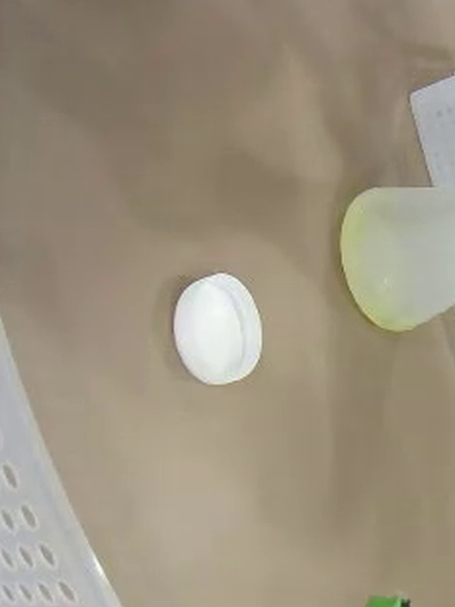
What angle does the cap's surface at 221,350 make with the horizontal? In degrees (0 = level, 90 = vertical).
5°
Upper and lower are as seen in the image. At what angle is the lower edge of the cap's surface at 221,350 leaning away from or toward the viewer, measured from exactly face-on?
toward the viewer by 10°
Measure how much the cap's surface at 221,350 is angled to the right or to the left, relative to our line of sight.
to the right by 45°
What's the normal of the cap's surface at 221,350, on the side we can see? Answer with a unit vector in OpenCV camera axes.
x=0.71, y=-0.15, z=-0.69
